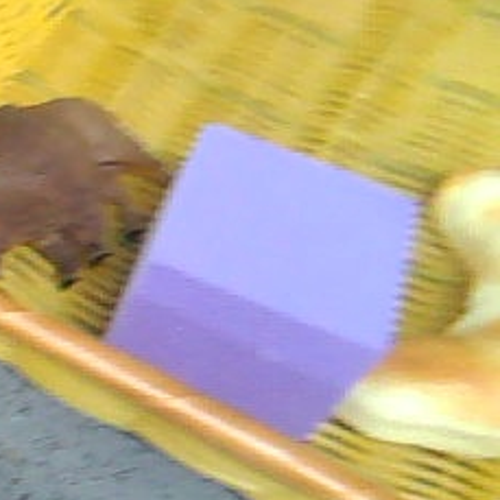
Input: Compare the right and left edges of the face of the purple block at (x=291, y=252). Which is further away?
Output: right
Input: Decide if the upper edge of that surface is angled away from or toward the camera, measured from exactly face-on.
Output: away
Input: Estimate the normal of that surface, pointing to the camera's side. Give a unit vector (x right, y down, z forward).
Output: [0.35, -0.62, -0.70]
